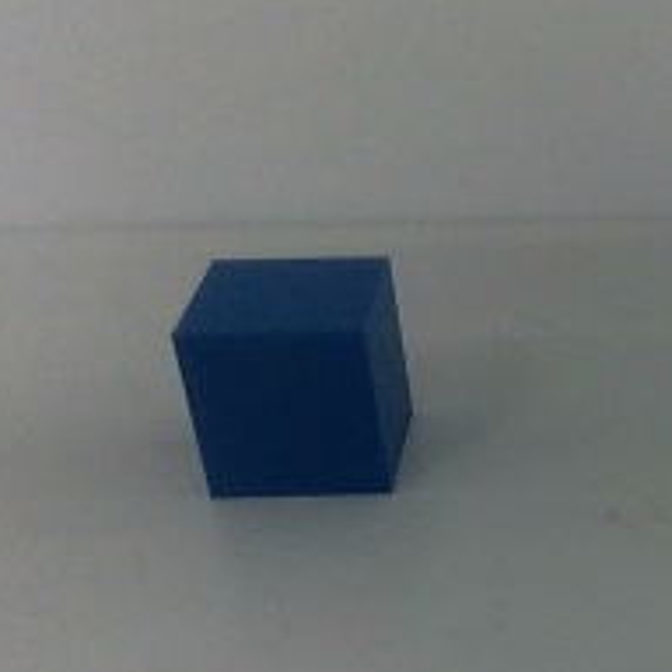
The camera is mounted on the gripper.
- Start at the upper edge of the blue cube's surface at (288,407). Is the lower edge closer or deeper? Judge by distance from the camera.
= deeper
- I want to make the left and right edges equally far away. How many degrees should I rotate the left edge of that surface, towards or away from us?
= turn it 10 degrees towards us
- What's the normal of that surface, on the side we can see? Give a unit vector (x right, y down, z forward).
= [-0.13, 0.51, -0.85]
